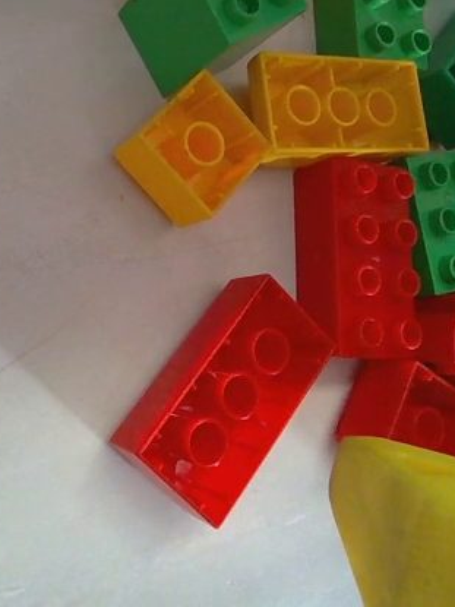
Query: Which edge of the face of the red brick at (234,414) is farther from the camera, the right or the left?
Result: Right.
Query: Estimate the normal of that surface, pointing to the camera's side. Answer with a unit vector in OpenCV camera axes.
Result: (0.50, -0.10, -0.86)
